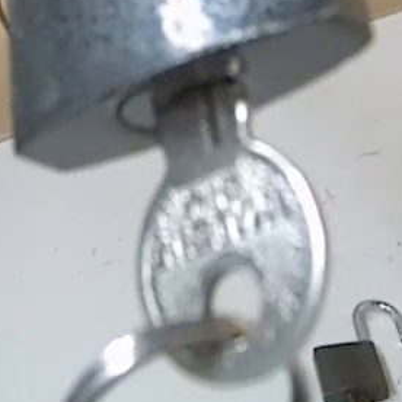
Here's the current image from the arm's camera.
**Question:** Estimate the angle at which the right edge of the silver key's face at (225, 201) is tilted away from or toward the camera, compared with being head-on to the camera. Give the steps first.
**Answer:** Normal (right, down, forward): [-0.51, -0.01, -0.86]
Result: Toward the camera by 29°

